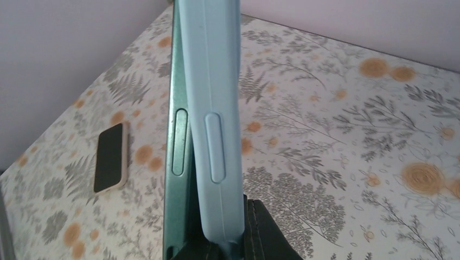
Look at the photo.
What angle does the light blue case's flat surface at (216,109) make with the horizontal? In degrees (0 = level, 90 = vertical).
50 deg
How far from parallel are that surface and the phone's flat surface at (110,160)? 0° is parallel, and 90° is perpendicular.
51 deg
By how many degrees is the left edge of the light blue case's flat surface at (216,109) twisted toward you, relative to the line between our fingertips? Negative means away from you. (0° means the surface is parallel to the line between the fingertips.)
7
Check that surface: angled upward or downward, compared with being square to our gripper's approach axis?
up
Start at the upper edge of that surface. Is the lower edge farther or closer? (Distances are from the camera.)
farther
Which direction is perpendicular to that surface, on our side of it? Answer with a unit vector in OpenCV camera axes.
(0.08, 0.25, -0.96)
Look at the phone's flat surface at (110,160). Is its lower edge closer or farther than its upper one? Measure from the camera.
closer
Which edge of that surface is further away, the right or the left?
left
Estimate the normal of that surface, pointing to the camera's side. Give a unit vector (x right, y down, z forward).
(-0.36, -0.46, -0.81)
